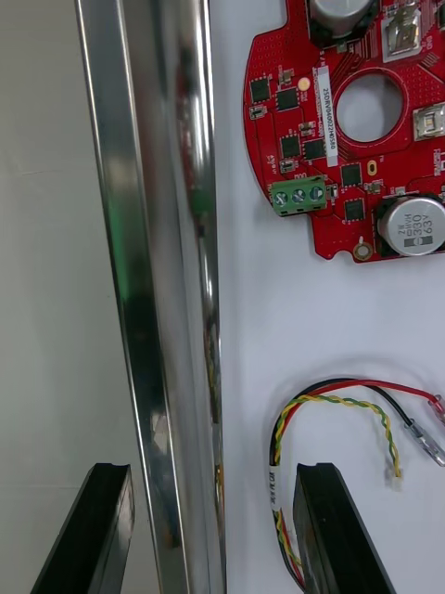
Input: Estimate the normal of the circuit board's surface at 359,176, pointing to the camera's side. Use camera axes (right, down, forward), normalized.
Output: x=-0.21, y=0.30, z=-0.93
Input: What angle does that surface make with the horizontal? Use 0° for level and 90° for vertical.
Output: 9°
